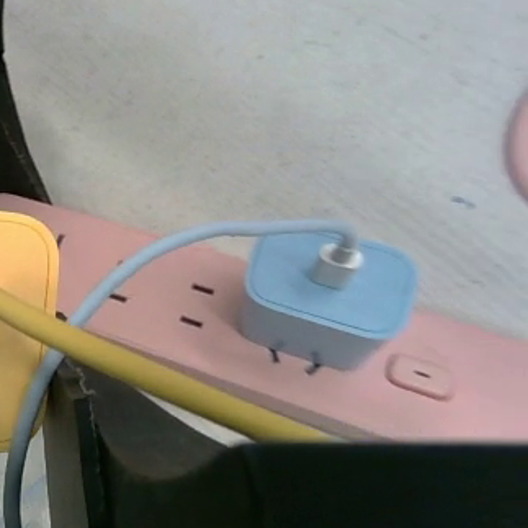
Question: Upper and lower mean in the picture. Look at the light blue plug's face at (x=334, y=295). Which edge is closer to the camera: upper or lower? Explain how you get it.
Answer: Normal (right, down, forward): (0.08, -0.29, -0.95)
Result: lower

